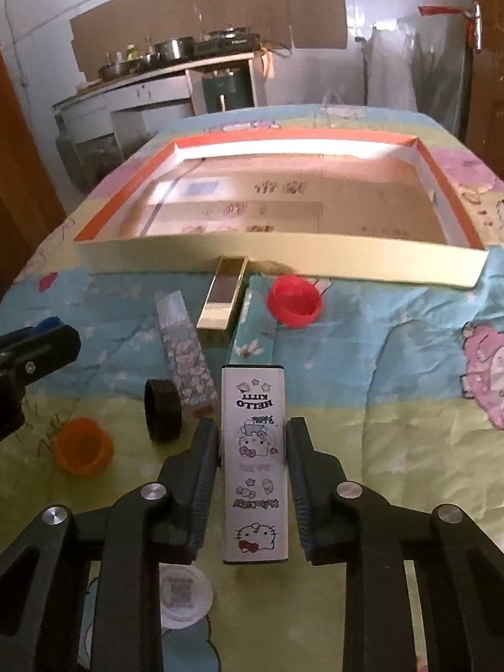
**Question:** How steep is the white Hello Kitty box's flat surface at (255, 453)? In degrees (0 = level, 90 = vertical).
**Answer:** 13 degrees.

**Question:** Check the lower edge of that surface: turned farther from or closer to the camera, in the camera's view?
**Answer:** Closer to the camera.

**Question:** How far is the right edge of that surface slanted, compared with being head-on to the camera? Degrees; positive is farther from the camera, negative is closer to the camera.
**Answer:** 2

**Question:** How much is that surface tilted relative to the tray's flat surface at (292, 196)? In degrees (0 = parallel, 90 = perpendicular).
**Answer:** 12 degrees.

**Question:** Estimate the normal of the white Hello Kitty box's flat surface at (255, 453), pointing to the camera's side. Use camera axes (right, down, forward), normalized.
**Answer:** [0.03, -0.49, -0.87]

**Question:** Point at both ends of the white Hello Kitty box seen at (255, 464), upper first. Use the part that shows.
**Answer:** (250, 363) and (260, 563)

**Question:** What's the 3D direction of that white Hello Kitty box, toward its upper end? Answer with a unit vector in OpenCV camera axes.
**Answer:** [-0.05, -0.87, 0.50]

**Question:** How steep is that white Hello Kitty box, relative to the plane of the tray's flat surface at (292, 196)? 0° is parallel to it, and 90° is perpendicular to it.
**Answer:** 7 degrees.

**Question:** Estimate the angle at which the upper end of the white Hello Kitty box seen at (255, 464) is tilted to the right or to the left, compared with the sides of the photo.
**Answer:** To the left by 3 degrees.

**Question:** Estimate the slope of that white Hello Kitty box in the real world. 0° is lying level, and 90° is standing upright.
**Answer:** 9 degrees.

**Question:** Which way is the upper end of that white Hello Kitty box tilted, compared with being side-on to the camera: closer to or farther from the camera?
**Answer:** Farther from the camera.

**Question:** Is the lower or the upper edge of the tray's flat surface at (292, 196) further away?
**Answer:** The upper edge.

